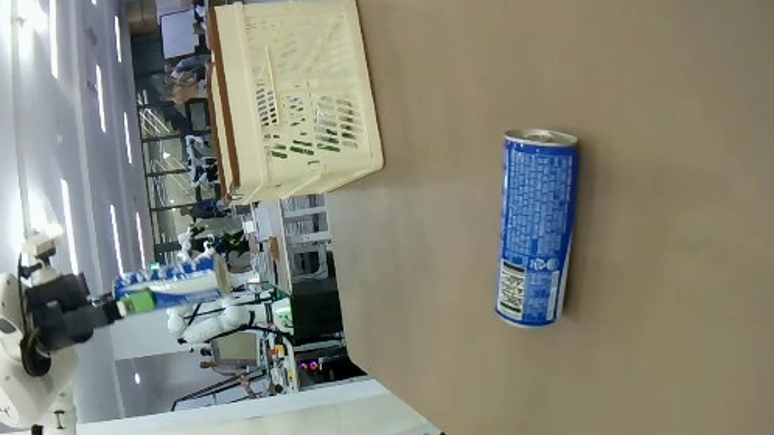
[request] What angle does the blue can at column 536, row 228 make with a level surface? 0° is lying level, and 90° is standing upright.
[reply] 1 degree
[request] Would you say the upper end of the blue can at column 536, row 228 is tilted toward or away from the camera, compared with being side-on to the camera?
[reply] toward
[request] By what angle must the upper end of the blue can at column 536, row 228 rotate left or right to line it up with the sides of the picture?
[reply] turn it 5 degrees left
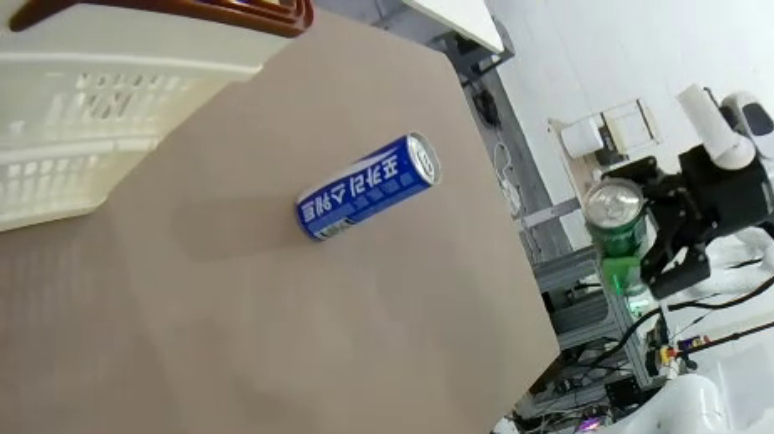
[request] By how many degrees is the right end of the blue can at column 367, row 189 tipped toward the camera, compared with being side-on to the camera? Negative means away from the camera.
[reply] 27
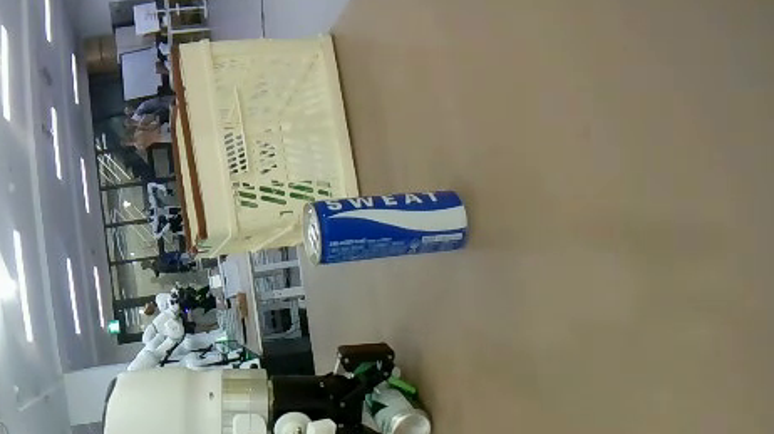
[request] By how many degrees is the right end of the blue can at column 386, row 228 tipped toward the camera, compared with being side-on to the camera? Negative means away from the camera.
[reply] -19
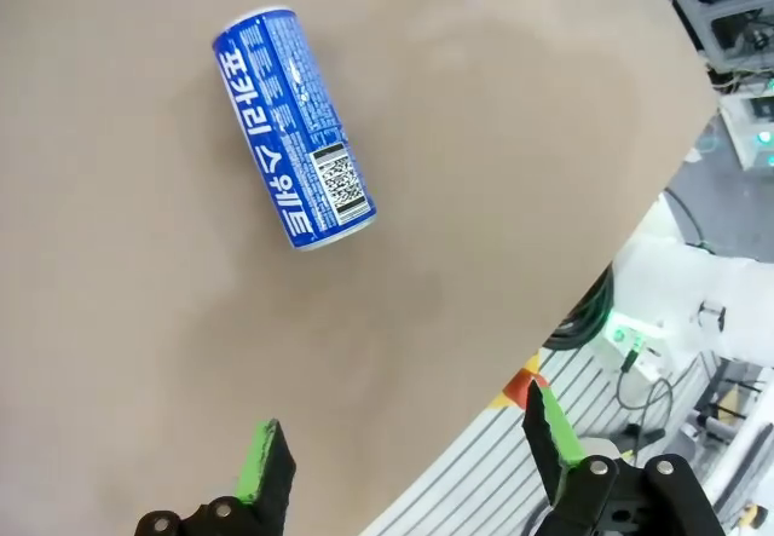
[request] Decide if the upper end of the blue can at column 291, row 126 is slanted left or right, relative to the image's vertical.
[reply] left
